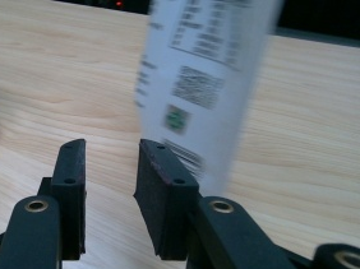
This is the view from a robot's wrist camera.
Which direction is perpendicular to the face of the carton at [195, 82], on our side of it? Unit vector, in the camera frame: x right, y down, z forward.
(-0.56, 0.13, -0.82)

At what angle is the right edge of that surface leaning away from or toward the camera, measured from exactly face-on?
toward by 31 degrees

